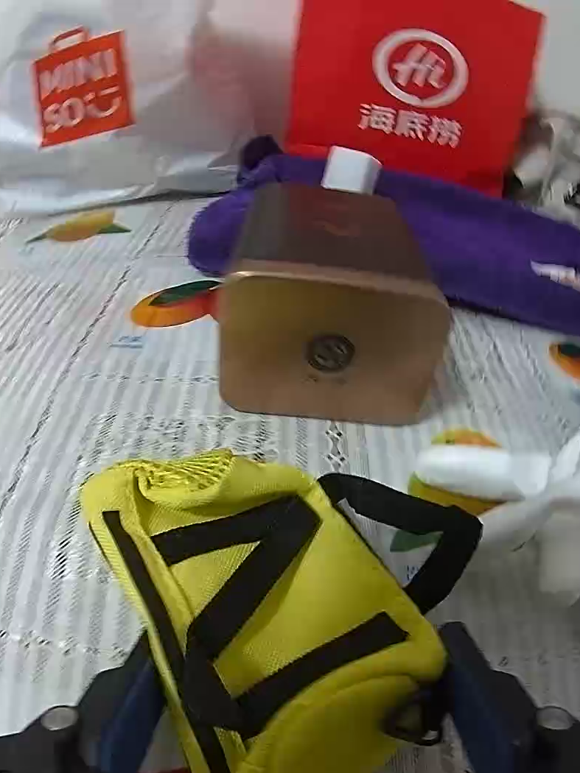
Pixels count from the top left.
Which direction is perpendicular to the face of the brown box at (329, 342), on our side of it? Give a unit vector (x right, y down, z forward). x=-0.02, y=0.62, z=-0.78
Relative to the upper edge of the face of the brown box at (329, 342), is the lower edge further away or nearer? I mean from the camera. further away
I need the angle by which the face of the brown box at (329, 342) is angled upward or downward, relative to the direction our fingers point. downward by 39 degrees
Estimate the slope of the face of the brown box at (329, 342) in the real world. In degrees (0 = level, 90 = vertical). 88 degrees
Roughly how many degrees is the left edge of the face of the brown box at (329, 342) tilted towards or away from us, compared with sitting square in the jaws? 0 degrees
